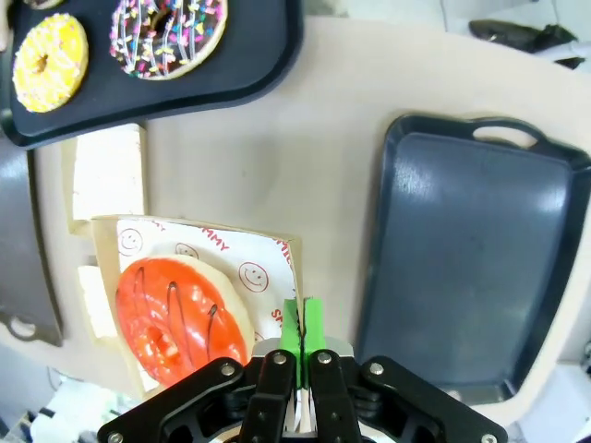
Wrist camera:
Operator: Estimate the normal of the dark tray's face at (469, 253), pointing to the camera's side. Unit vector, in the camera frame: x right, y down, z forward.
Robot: x=-0.10, y=0.28, z=-0.95
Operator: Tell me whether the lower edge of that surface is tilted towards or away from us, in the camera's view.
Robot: away from us
